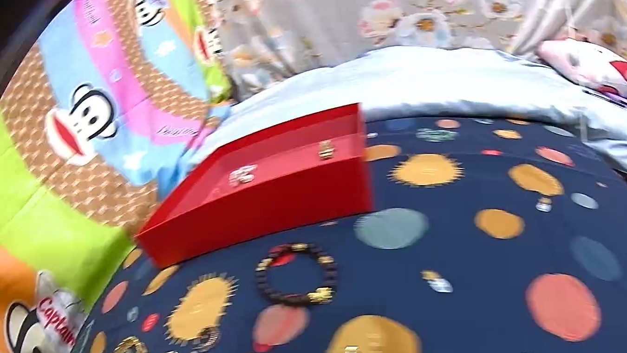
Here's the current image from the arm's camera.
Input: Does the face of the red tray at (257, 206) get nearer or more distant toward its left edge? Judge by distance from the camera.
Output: More distant
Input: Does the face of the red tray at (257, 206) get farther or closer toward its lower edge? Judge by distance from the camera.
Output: Farther
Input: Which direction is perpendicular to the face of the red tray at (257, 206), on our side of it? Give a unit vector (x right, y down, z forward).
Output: x=-0.11, y=0.45, z=-0.89
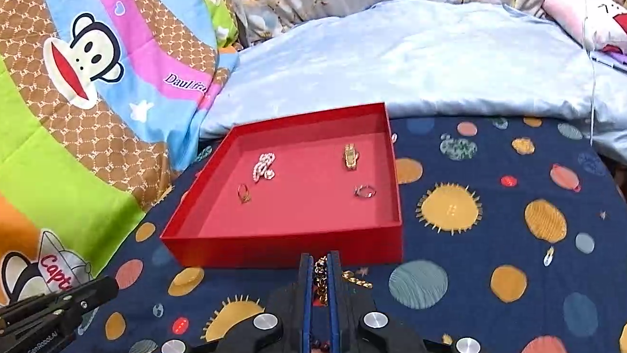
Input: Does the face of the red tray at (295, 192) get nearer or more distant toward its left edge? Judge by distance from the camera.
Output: More distant
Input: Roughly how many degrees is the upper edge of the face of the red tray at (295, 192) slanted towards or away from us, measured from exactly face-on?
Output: 50 degrees away
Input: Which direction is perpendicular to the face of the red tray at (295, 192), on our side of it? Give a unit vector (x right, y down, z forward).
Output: x=-0.23, y=-0.78, z=-0.59
